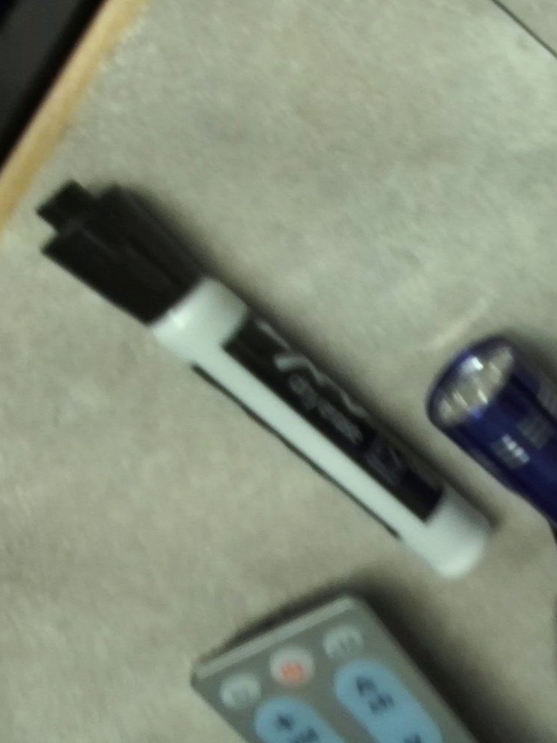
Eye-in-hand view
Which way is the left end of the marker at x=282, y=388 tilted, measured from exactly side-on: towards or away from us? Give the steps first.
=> Ends: left x=57, y=192; right x=478, y=560
Axis, right to left (right, down, forward): x=-0.70, y=-0.66, z=-0.28
Result: towards us
